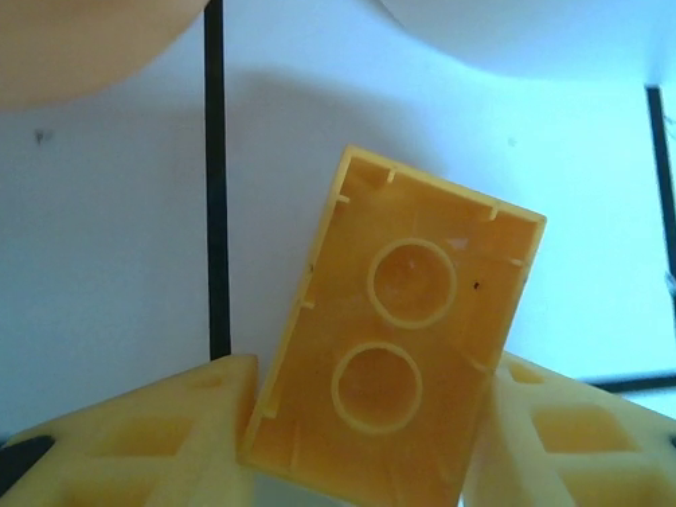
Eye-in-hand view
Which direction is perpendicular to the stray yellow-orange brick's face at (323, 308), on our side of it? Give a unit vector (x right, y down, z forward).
x=-0.01, y=0.04, z=-1.00

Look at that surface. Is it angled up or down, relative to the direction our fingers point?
up

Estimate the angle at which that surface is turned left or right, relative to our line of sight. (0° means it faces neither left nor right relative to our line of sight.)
2 deg left

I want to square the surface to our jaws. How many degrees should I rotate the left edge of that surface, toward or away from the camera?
turn it 1 deg away from the camera

